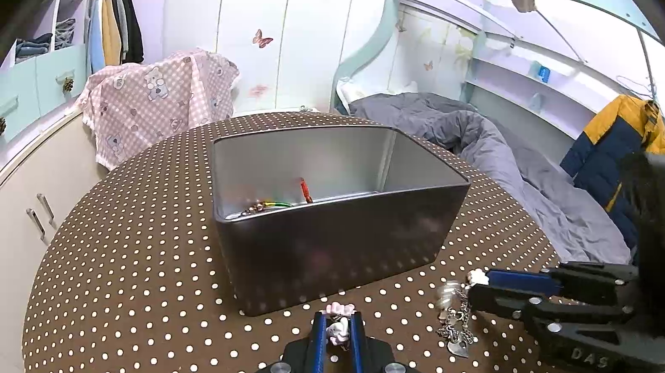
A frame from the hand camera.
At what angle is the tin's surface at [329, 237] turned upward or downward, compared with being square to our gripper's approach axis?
Downward by 33°
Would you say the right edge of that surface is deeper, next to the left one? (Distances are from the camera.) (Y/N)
Y
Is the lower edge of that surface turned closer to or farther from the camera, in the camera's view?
Farther from the camera
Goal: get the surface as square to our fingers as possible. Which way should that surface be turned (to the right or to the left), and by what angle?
Turn it to the left by 28°
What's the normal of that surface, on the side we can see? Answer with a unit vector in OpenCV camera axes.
[0.39, 0.50, -0.77]
